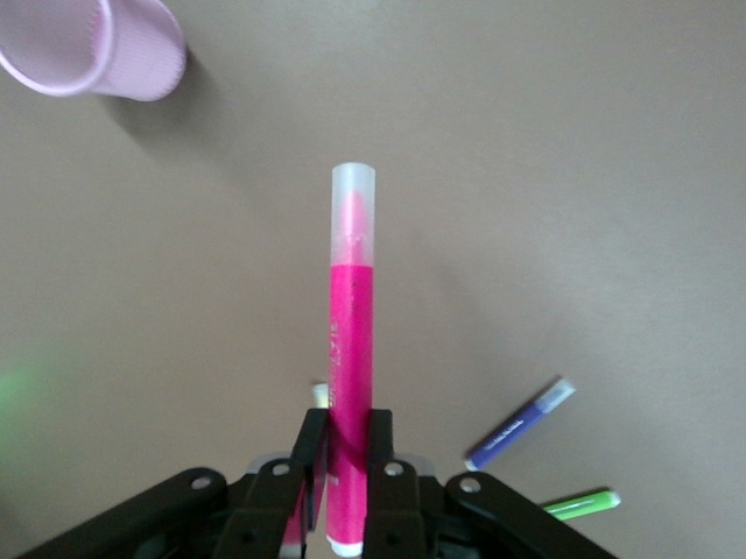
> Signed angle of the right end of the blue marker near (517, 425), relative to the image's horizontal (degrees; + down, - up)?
-38
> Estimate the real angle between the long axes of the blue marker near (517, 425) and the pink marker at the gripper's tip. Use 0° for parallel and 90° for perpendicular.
50°
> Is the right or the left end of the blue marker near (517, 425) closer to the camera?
the right end
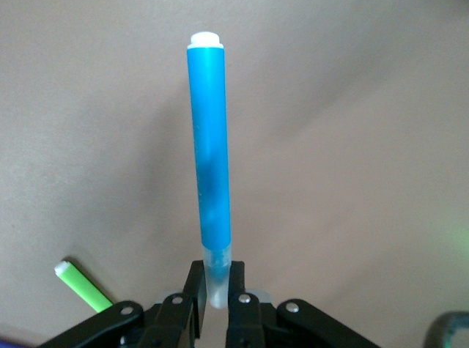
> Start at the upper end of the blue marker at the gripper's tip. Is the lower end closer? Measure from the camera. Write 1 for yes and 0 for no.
0
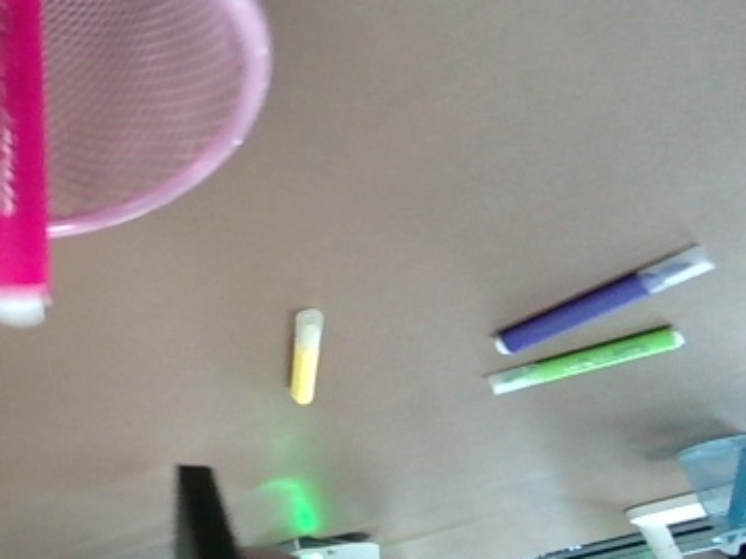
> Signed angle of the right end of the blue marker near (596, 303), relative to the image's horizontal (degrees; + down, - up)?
-23
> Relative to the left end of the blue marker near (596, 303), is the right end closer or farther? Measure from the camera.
closer
